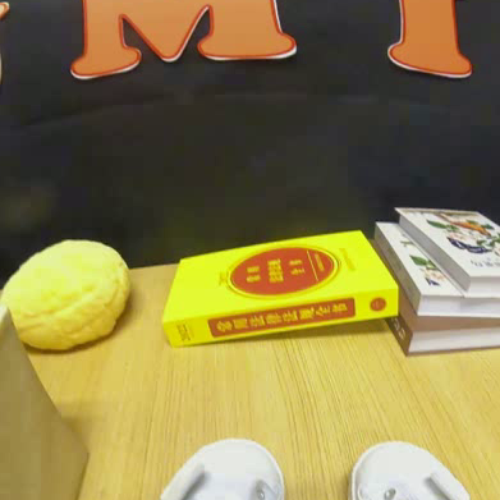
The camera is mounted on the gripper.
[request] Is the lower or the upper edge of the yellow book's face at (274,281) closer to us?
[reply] The lower edge
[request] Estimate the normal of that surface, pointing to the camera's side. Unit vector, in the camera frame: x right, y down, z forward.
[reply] x=-0.20, y=-0.89, z=-0.42
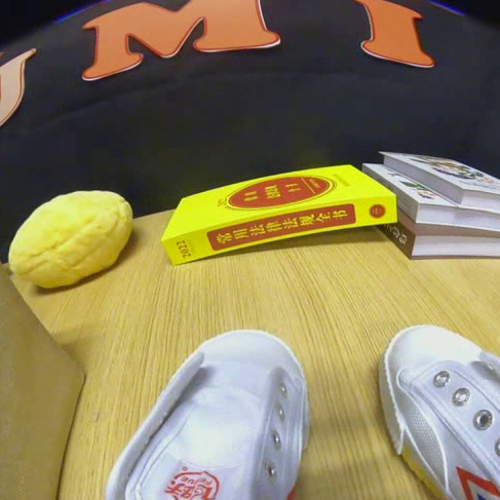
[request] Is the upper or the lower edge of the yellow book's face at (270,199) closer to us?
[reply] The lower edge
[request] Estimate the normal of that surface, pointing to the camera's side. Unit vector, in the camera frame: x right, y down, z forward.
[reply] x=-0.26, y=-0.84, z=-0.47
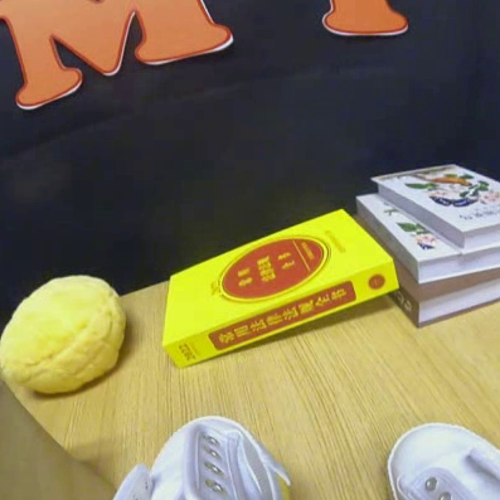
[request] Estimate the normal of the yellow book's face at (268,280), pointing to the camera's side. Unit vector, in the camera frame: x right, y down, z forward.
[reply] x=-0.38, y=-0.82, z=-0.43
